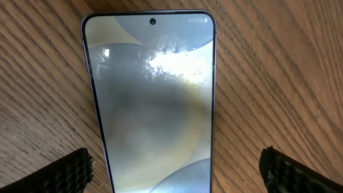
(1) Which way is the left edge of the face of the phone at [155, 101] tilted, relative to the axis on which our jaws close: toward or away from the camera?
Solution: toward the camera
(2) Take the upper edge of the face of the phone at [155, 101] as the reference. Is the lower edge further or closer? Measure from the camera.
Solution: further
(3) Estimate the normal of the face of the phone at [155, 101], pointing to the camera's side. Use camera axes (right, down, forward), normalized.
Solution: [0.22, 0.27, -0.94]
